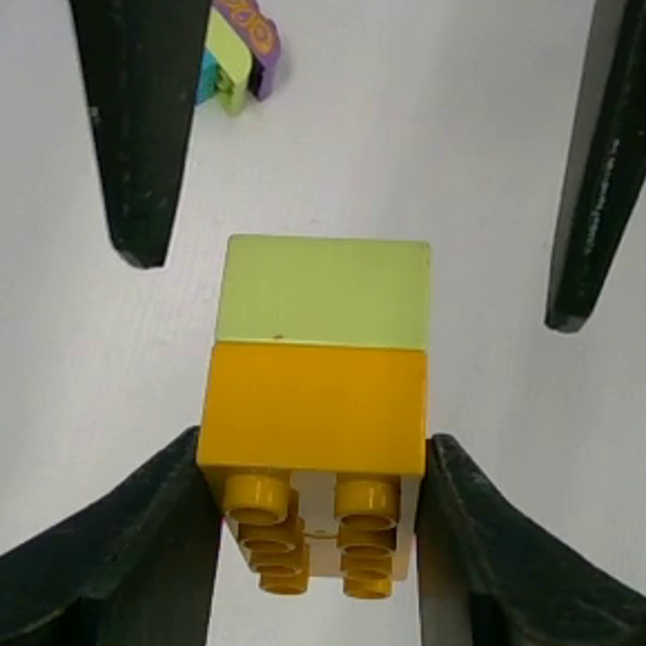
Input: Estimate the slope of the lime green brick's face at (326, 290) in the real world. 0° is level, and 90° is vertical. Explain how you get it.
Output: Normal (right, down, forward): x=-0.04, y=-0.51, z=-0.86
Up: x=0.19, y=-0.35, z=-0.92
Result: 17°
